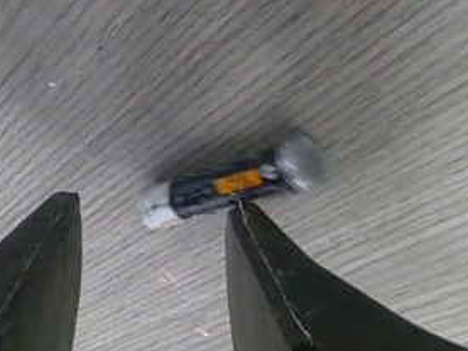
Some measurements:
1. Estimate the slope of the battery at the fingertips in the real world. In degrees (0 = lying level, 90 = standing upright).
0°
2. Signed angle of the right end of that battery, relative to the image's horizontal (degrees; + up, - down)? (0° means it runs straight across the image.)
16
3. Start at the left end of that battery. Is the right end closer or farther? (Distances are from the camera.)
closer
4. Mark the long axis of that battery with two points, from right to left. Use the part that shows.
[323, 158] and [139, 211]
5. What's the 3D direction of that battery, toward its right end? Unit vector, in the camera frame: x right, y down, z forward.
(0.79, -0.24, -0.56)
